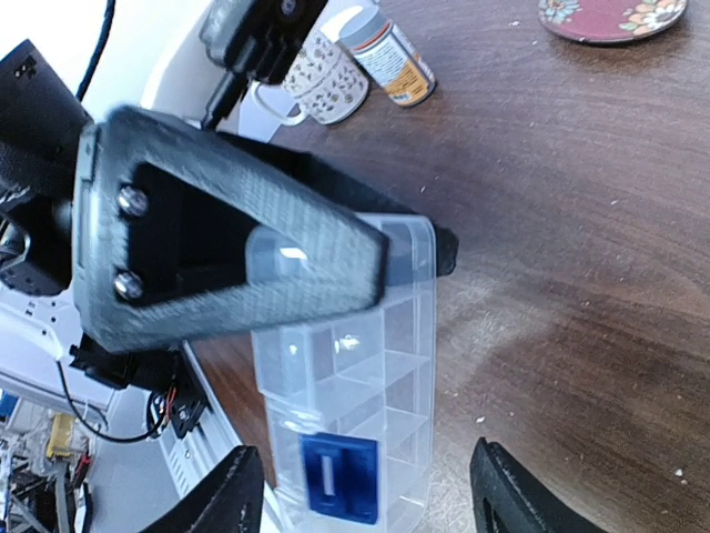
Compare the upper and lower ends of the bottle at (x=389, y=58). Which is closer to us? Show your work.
Ends: upper (x=353, y=17); lower (x=423, y=100)
Axis, lower to upper (right, down, forward): x=-0.62, y=-0.42, z=-0.66
Result: the upper end
